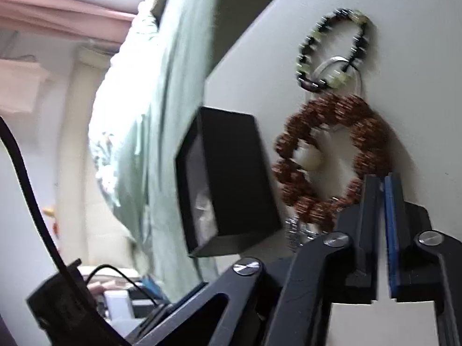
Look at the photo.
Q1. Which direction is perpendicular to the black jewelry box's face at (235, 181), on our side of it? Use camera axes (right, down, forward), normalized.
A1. x=0.36, y=-0.43, z=-0.83

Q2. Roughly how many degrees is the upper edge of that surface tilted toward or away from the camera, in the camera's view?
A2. Away by 26 degrees

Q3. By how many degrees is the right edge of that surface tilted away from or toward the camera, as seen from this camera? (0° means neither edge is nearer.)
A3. Away by 24 degrees

